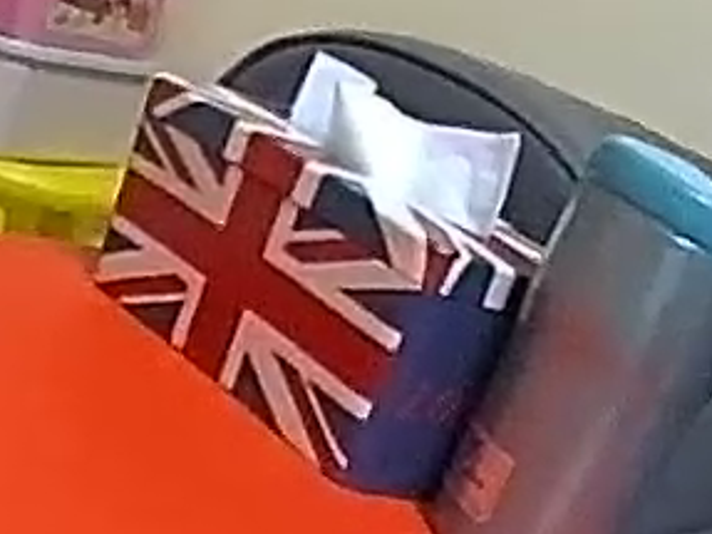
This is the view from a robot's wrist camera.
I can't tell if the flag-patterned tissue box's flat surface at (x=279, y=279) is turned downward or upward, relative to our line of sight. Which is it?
up
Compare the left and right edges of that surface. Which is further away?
left
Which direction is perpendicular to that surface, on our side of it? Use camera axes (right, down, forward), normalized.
[-0.68, -0.12, -0.72]
